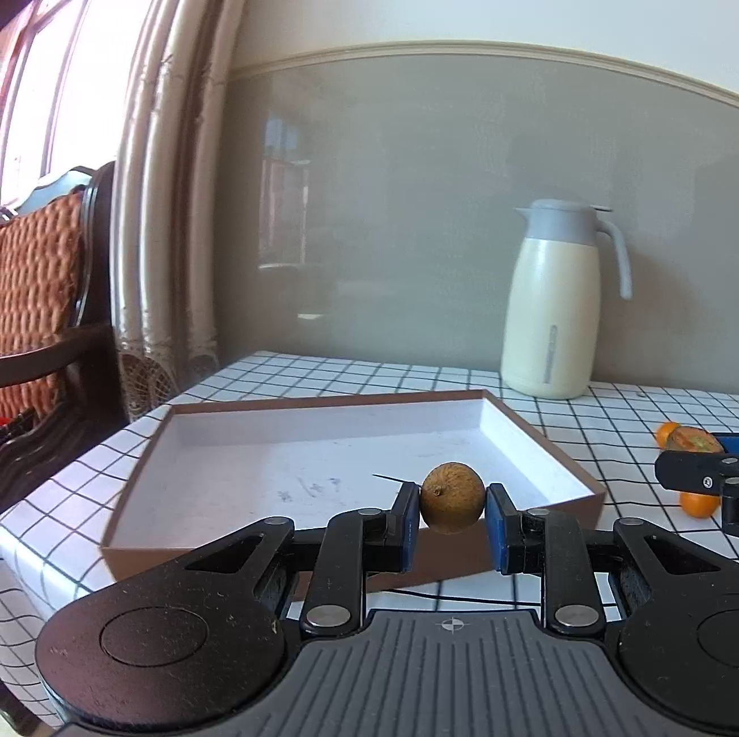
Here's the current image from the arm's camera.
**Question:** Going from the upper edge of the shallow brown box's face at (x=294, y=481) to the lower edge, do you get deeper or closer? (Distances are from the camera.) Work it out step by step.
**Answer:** Normal (right, down, forward): x=0.02, y=-0.95, z=-0.31
Result: closer

